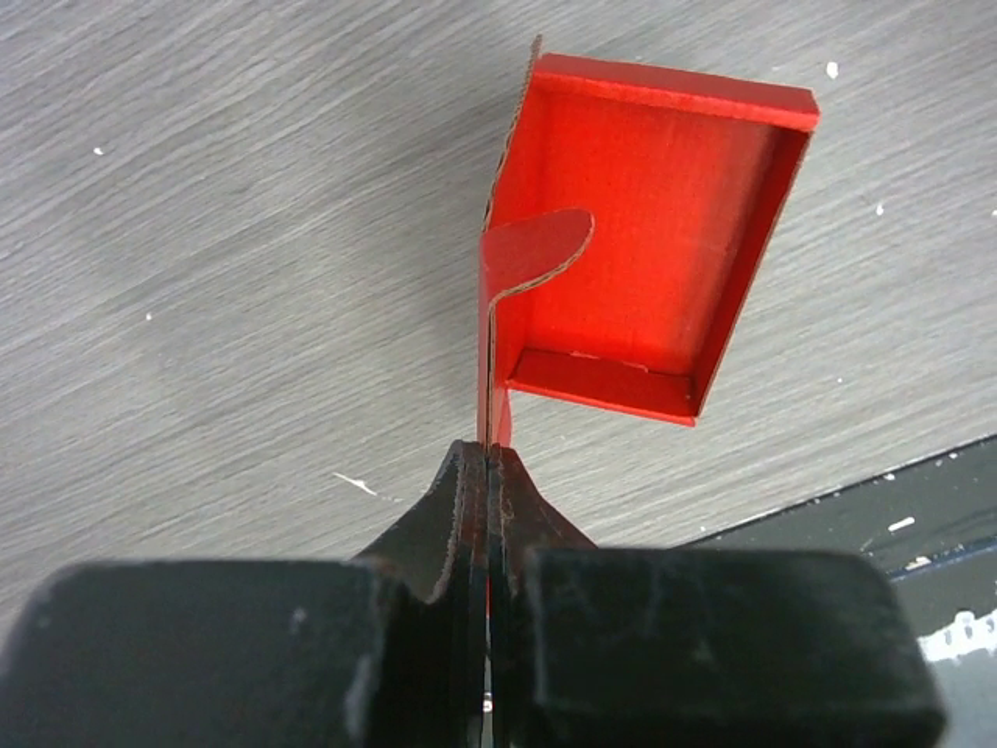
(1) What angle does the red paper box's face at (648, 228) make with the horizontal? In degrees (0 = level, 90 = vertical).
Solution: 26°
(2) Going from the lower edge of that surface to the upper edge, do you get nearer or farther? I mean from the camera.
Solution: Nearer
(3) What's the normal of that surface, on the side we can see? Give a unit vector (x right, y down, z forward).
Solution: (-0.23, 0.67, -0.71)
